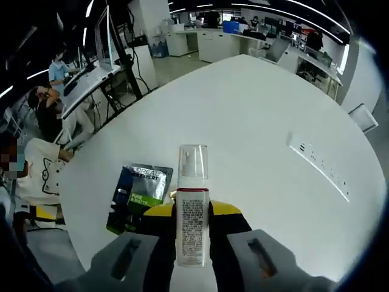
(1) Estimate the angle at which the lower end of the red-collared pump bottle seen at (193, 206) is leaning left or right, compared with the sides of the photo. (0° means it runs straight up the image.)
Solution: 0 degrees
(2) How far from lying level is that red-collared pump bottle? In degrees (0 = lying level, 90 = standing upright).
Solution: 14 degrees
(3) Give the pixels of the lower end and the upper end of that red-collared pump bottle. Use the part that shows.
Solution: (193, 266) and (193, 145)
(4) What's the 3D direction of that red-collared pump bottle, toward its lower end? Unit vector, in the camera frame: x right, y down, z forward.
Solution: (0.00, 0.94, -0.34)
